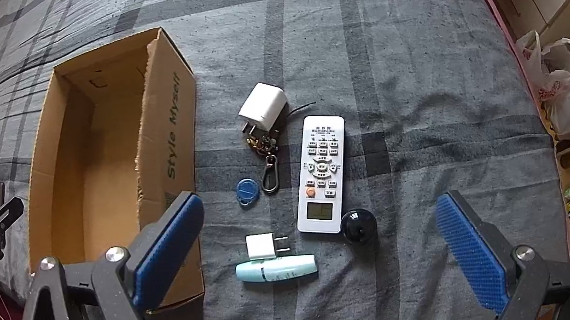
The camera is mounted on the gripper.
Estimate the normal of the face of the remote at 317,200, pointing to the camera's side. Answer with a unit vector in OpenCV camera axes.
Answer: [-0.18, -0.17, -0.97]
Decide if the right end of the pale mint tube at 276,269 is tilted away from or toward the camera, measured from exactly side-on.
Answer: Toward the camera
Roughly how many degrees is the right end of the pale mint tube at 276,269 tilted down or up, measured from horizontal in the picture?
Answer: Up by 8 deg
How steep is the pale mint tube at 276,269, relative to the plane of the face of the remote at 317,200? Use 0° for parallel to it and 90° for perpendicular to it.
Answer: 2 deg
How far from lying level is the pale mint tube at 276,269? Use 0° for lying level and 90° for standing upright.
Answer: 1 deg
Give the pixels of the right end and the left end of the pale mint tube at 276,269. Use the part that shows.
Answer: 316,262 and 235,274
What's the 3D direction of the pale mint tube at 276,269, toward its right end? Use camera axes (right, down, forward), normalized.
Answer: [0.97, -0.20, -0.10]
